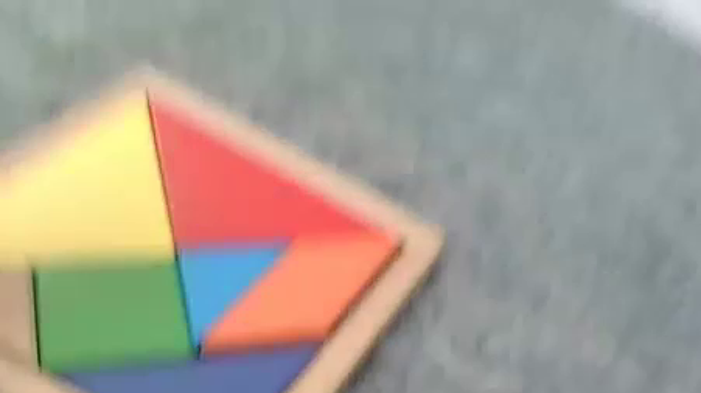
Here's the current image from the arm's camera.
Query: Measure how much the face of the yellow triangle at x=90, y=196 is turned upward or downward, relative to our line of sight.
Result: 41° upward
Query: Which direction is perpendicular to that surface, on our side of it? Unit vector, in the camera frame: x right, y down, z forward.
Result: x=0.12, y=-0.66, z=-0.74
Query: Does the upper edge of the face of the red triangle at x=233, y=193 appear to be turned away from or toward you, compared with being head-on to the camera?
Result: away from me
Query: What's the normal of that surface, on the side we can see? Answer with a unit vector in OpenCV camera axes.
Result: x=0.15, y=-0.66, z=-0.74
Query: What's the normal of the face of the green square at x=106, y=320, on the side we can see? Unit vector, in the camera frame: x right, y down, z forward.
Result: x=0.13, y=-0.67, z=-0.73
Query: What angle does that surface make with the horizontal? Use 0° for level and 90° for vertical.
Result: 0°
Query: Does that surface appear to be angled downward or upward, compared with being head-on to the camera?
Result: upward
